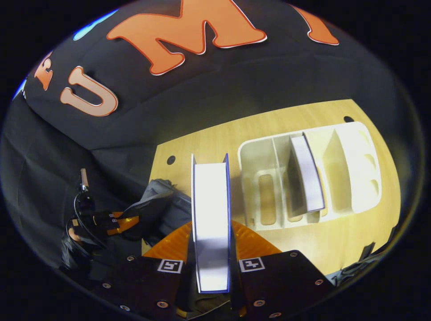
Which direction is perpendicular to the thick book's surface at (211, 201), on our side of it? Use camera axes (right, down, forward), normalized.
[-0.01, -0.27, -0.96]
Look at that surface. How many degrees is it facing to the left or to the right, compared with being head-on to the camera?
2° to the left.
